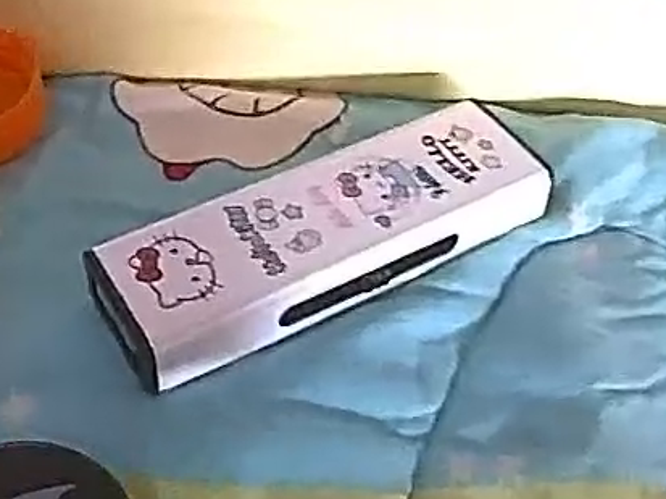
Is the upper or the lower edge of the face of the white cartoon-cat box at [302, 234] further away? Upper.
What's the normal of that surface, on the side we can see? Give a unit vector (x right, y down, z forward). x=0.05, y=-0.68, z=-0.73
